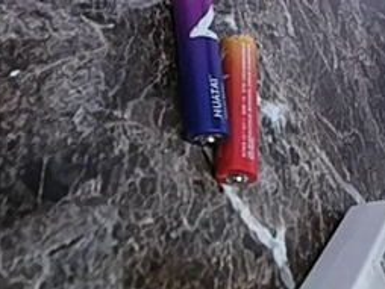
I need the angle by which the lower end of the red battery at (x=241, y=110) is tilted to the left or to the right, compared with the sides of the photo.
0°
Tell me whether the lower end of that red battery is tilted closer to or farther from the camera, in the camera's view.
closer to the camera
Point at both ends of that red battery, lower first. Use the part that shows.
(x=241, y=184) and (x=241, y=36)
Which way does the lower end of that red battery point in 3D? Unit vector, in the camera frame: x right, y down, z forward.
(-0.04, 0.89, -0.45)
